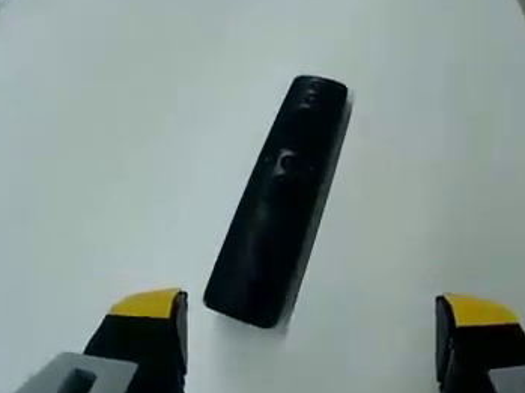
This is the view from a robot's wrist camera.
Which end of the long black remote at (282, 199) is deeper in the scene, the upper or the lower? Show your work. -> Ends: upper (327, 78); lower (238, 319)
Axis, lower to upper (right, down, forward): x=0.35, y=-0.88, z=0.31
Result: the upper end
